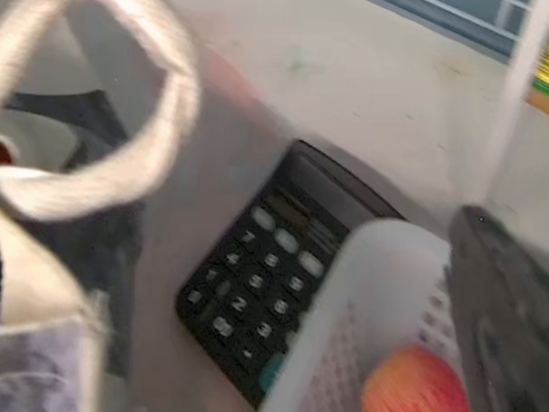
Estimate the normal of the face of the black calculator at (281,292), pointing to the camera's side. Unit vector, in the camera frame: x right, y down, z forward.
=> x=-0.03, y=-0.40, z=-0.92
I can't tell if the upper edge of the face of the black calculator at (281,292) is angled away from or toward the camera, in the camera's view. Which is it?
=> Away
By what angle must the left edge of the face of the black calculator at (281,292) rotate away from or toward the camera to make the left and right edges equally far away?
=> Turn it 2° toward the camera
